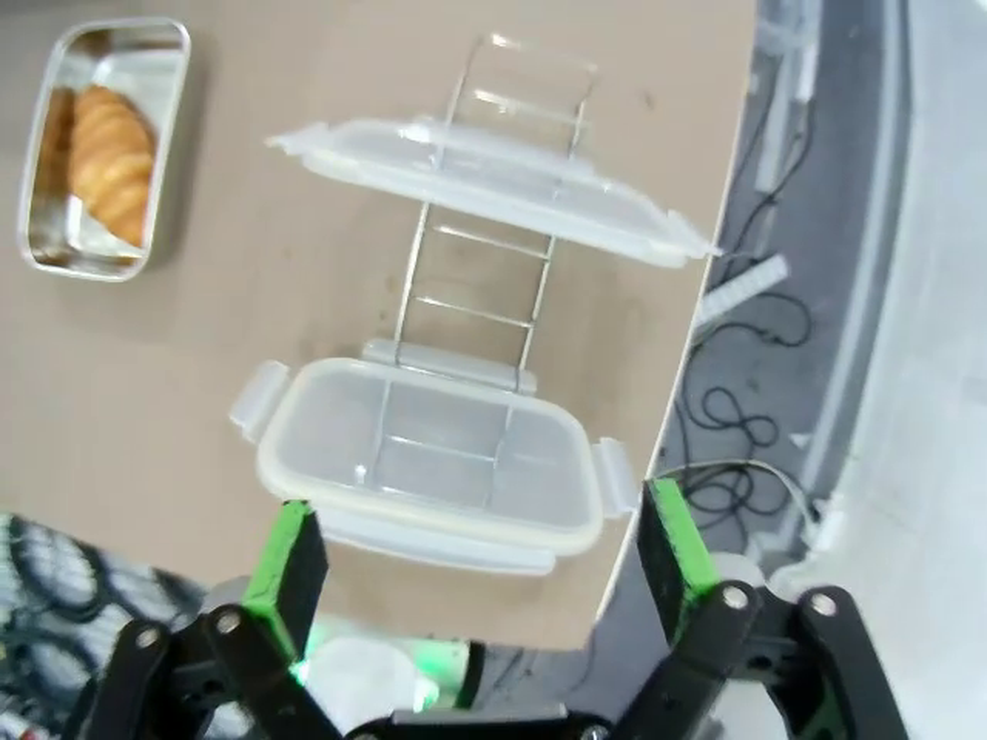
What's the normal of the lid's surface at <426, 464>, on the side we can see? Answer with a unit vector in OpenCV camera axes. x=0.24, y=-0.88, z=-0.42
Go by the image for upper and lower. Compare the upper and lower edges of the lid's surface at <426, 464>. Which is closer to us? The lower edge
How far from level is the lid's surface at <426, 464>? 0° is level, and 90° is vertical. 77 deg
